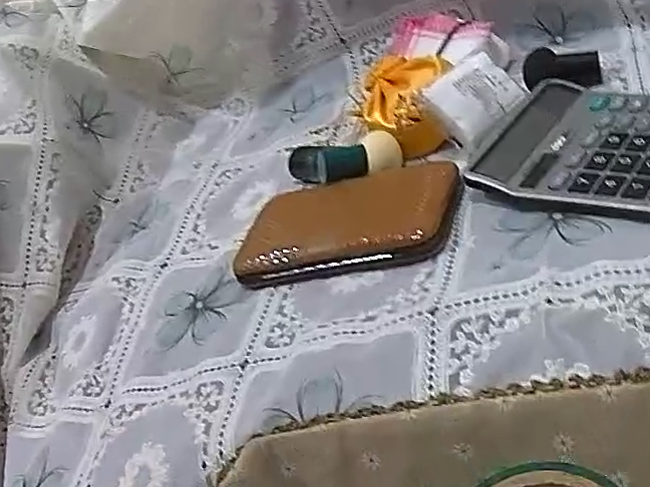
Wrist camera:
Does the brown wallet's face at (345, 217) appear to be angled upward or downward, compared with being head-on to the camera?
up

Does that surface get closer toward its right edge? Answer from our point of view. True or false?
true

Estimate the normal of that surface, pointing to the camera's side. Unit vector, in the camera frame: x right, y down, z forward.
(-0.46, -0.70, -0.54)

